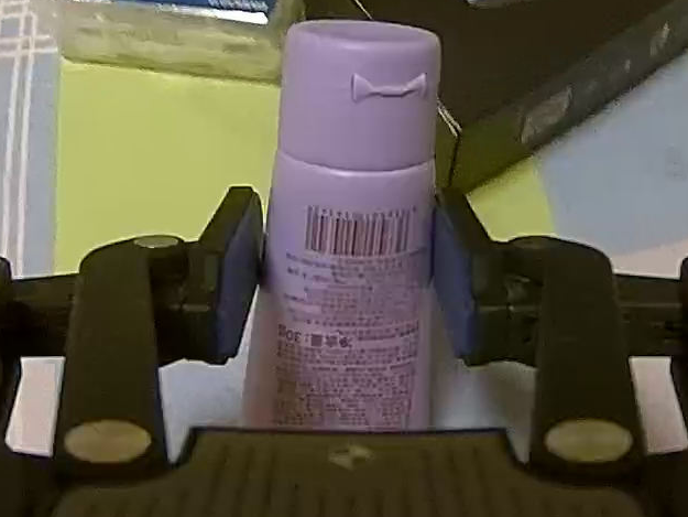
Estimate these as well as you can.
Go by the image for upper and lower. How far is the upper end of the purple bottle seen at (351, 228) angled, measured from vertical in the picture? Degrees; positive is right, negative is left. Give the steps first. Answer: Ends: upper (361, 21); lower (341, 434)
Result: 3
